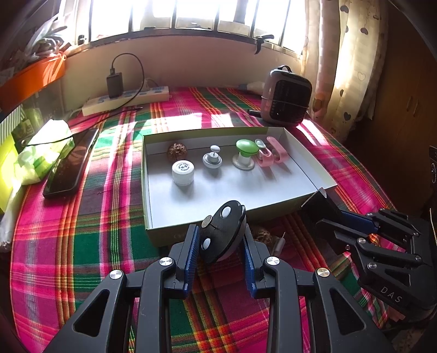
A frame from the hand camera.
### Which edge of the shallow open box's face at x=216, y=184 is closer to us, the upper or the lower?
The lower edge.

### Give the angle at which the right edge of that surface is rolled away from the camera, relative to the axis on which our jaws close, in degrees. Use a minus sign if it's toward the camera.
7

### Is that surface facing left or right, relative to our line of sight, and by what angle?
Right by 10 degrees.

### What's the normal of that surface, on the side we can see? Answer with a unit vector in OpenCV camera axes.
(0.14, -0.70, -0.70)

